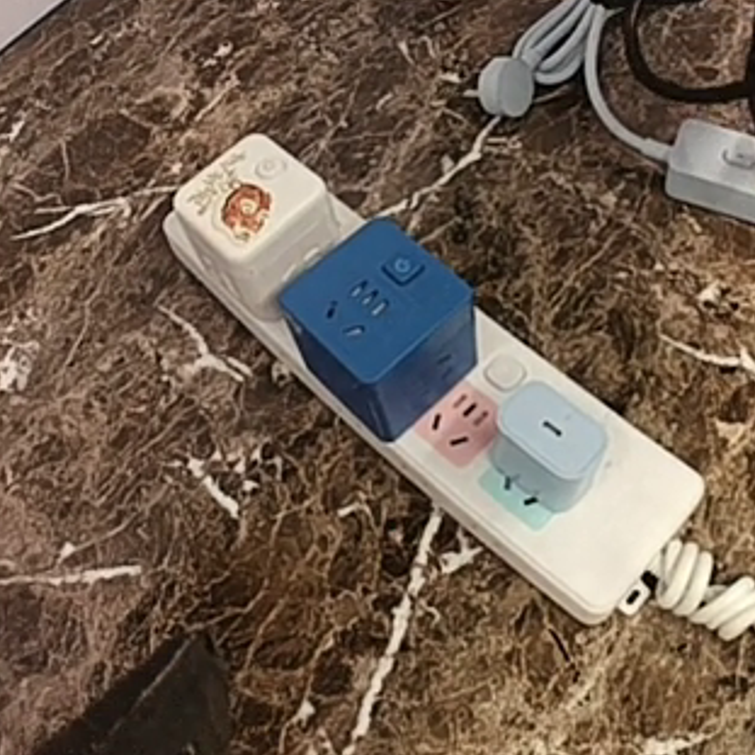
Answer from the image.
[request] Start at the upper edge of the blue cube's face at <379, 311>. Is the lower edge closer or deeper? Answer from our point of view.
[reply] Closer
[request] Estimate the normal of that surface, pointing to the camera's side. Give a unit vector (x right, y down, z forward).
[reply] x=-0.15, y=-0.45, z=-0.88
